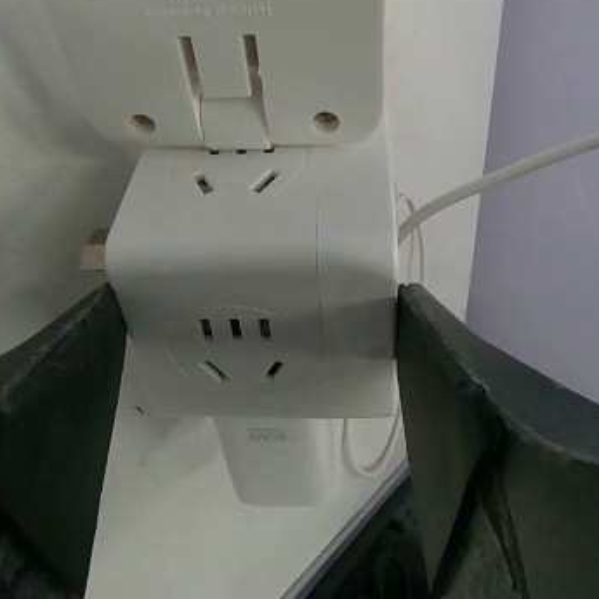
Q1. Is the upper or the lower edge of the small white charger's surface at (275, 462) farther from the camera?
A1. Lower.

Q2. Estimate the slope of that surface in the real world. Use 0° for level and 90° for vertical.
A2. 66 deg.

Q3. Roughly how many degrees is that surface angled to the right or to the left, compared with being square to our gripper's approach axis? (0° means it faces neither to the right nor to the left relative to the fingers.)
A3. 2 deg left.

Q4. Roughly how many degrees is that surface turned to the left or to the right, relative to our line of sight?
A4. 5 deg left.

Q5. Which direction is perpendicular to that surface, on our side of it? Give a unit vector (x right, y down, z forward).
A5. (-0.02, 0.73, -0.68)

